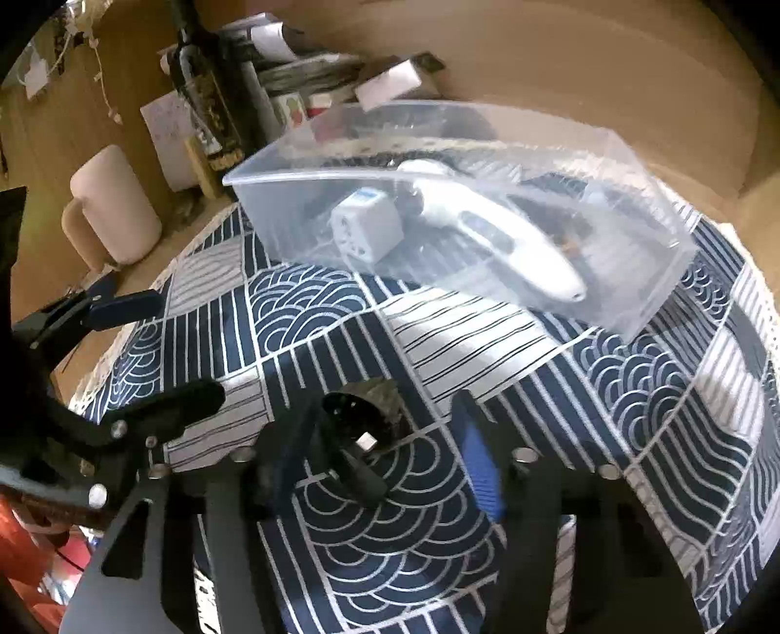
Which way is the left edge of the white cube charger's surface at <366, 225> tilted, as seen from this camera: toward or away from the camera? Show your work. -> Normal (right, down, forward): (-0.33, 0.81, -0.49)
Result: away
